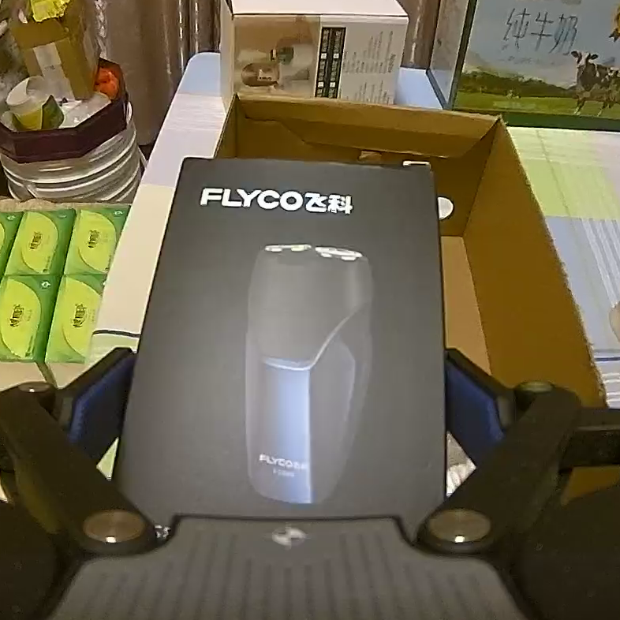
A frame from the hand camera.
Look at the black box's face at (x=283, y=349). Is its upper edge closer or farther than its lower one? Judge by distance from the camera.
Farther.
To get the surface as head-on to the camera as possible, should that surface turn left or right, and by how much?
0°.
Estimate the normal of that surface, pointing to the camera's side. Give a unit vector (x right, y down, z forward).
(0.04, -0.44, -0.90)
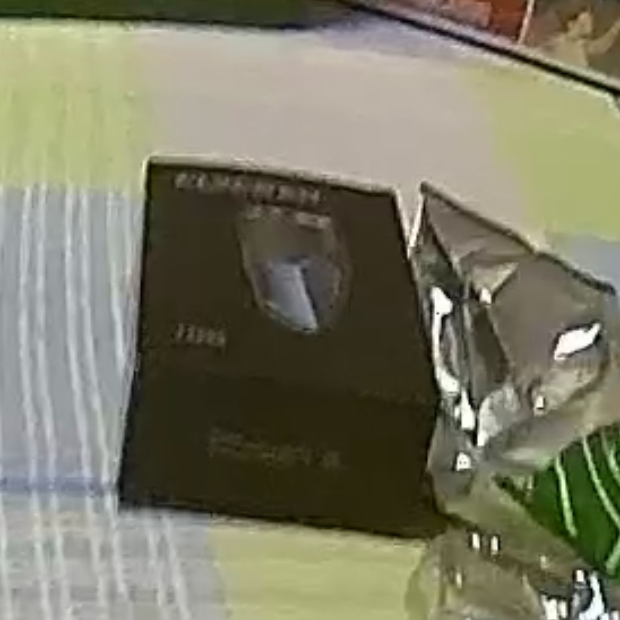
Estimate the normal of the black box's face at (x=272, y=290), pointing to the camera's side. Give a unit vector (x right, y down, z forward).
(0.21, -0.85, -0.49)
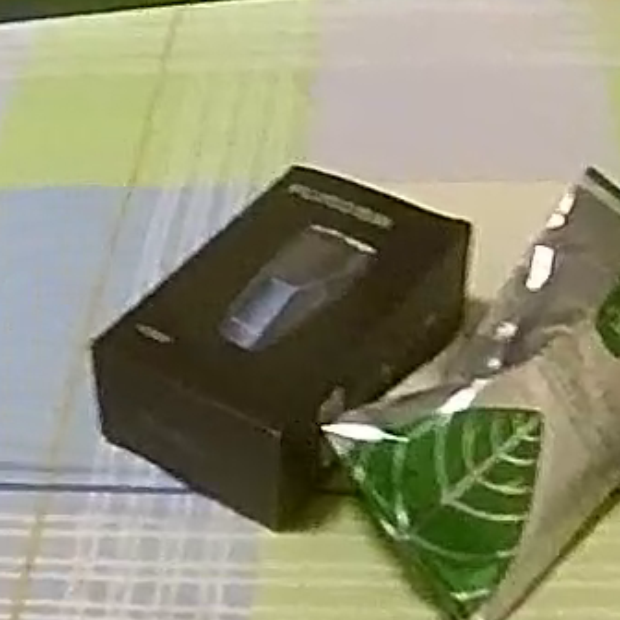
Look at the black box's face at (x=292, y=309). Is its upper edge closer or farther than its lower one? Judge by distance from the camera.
Farther.
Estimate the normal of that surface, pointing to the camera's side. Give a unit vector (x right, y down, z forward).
(-0.01, -0.76, -0.65)
